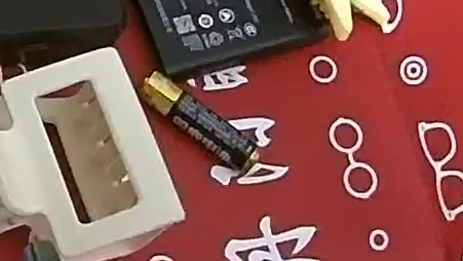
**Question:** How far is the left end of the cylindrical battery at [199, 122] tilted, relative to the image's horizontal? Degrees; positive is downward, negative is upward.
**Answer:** -37

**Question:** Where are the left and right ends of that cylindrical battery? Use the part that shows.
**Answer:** [143, 80] and [253, 164]

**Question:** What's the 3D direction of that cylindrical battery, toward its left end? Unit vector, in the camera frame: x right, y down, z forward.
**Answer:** x=-0.80, y=-0.60, z=-0.03

